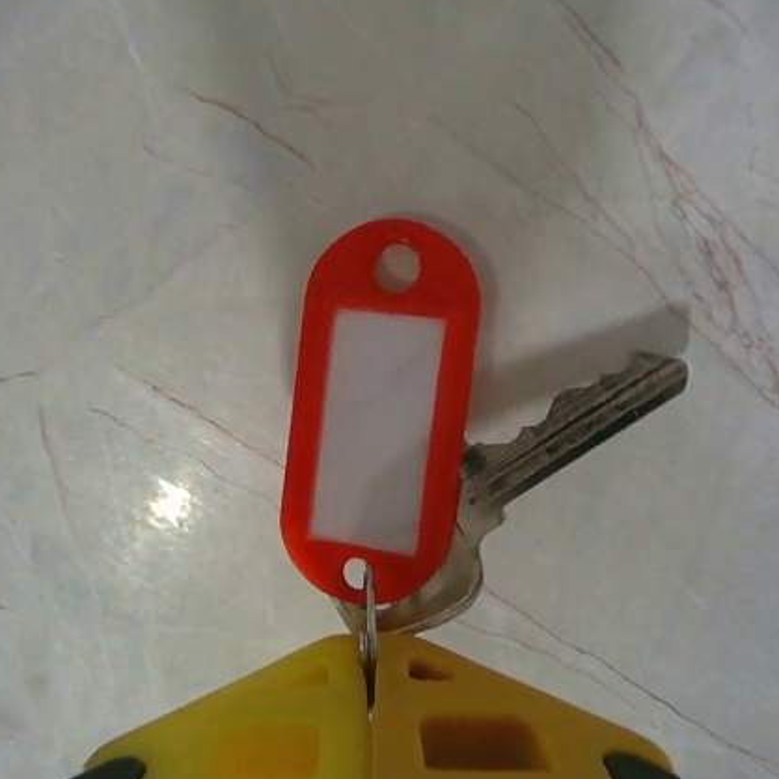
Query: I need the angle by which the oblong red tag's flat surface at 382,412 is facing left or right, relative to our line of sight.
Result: left by 9 degrees
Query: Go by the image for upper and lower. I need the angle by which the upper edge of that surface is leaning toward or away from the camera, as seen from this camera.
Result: toward by 4 degrees
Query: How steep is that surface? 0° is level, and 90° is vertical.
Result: 8 degrees
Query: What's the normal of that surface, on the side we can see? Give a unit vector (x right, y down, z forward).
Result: [-0.15, 0.04, -0.99]
